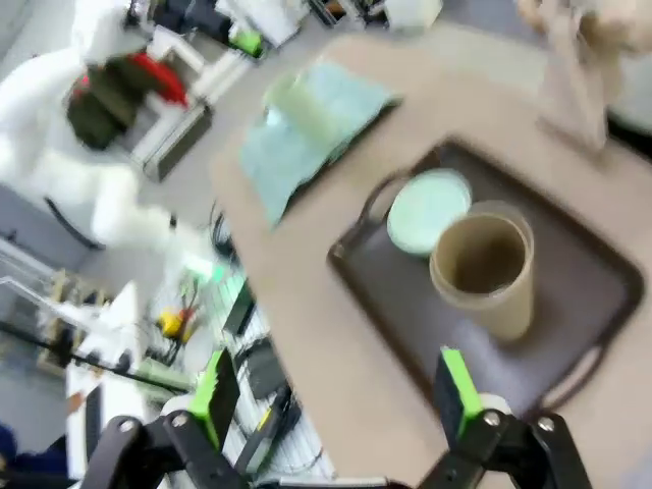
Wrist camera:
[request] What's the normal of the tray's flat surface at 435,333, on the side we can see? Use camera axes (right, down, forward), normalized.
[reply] [-0.55, -0.45, -0.70]
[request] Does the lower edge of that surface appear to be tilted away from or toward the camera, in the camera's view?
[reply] Toward.
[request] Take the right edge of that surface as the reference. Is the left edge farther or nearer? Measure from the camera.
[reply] Farther.
